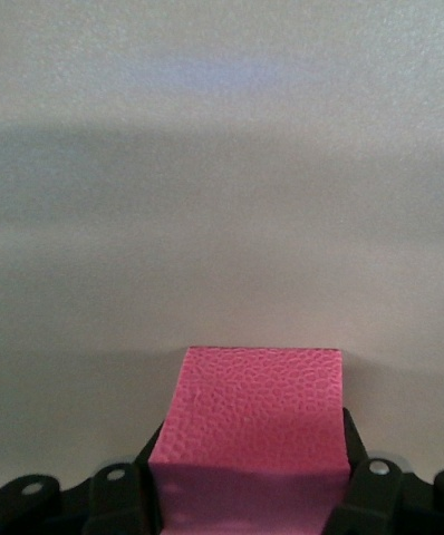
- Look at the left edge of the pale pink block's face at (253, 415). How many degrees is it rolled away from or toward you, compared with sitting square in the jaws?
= 0°
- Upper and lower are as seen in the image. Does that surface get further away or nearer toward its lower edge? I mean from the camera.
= nearer
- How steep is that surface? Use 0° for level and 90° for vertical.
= 84°
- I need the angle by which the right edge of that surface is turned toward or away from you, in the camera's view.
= toward by 4°
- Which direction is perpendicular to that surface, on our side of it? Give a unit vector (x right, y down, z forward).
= [-0.08, -0.90, -0.43]
